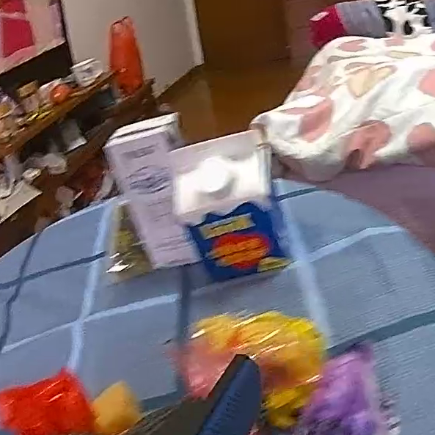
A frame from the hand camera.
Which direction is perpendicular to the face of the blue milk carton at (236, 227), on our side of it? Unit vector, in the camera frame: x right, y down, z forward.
[-0.05, 0.59, -0.80]
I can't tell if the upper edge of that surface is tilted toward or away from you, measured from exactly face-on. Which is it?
toward
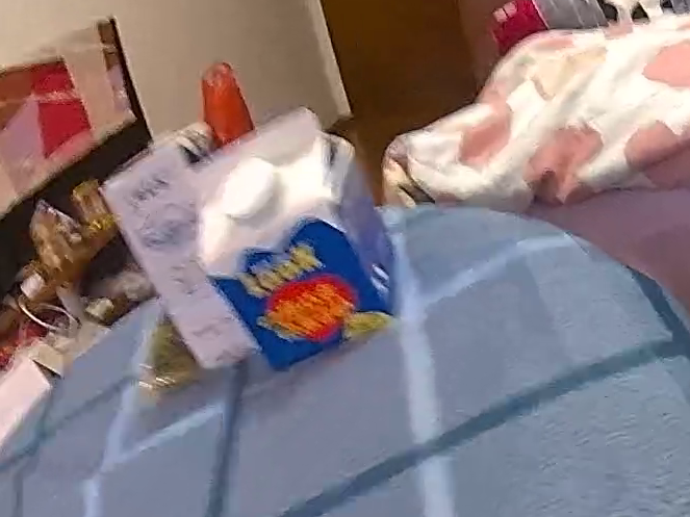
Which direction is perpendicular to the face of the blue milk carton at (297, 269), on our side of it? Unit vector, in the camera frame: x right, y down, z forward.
[-0.06, 0.50, -0.87]
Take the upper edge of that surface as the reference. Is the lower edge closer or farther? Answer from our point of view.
farther
